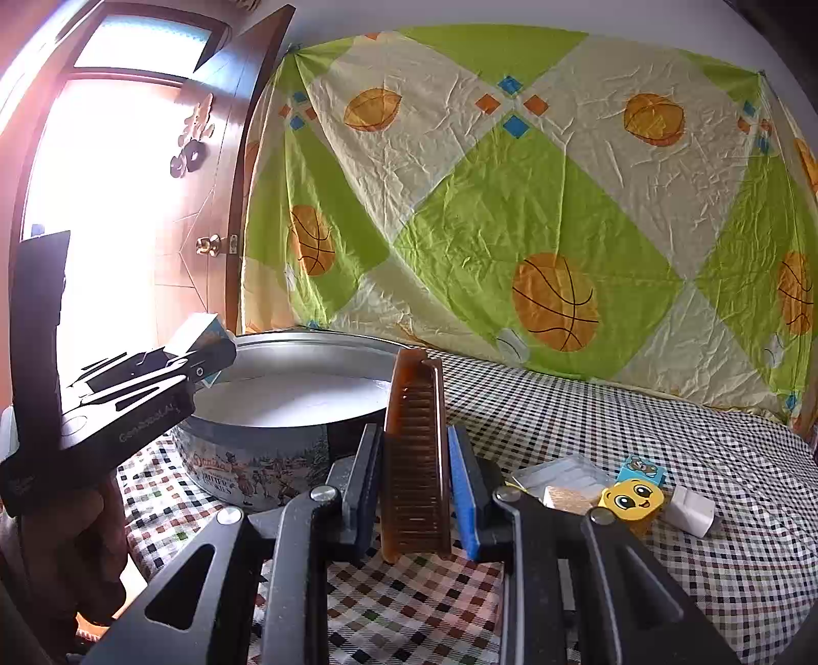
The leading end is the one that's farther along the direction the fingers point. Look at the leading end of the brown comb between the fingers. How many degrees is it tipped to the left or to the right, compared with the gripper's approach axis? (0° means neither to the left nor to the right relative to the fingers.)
Right by 1 degree.
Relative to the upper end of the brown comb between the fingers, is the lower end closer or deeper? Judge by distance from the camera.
Closer.
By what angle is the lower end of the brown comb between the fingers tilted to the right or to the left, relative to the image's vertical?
0 degrees.
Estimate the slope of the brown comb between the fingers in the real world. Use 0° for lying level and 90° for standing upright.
28 degrees.
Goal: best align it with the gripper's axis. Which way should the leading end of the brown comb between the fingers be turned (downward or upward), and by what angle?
Turn it down by 29 degrees.
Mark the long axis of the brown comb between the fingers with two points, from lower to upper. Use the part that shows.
416,563 and 417,349
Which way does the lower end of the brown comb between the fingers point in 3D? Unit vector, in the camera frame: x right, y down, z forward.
[-0.02, 0.65, -0.76]
